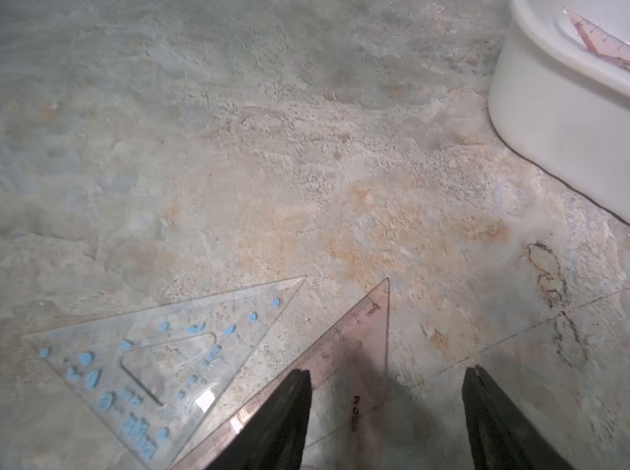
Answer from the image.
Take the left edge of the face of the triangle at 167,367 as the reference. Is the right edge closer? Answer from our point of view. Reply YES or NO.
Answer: YES
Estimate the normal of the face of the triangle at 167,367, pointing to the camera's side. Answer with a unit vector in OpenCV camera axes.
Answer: (-0.22, -0.37, -0.90)
